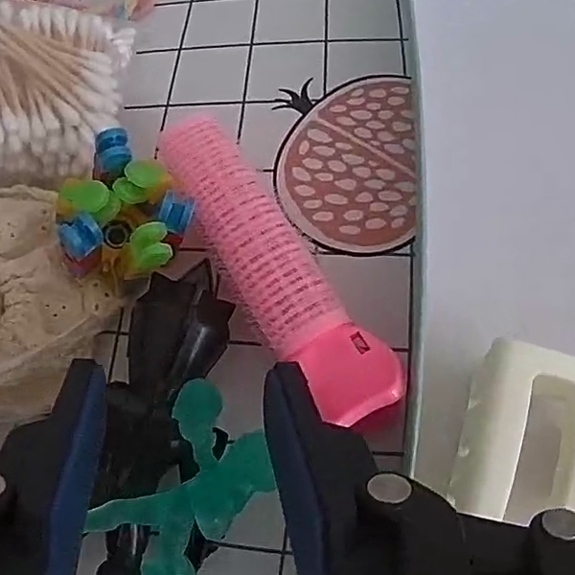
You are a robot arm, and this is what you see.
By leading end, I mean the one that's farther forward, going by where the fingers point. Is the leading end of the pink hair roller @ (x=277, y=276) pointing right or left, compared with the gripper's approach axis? left
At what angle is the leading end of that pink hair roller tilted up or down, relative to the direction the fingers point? up by 36 degrees
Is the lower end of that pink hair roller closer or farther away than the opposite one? closer
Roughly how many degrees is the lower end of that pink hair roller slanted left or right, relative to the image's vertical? right by 32 degrees
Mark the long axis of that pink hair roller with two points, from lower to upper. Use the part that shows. (x=373, y=432) and (x=176, y=121)
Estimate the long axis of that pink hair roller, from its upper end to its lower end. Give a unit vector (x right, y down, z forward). [0.49, 0.77, -0.41]
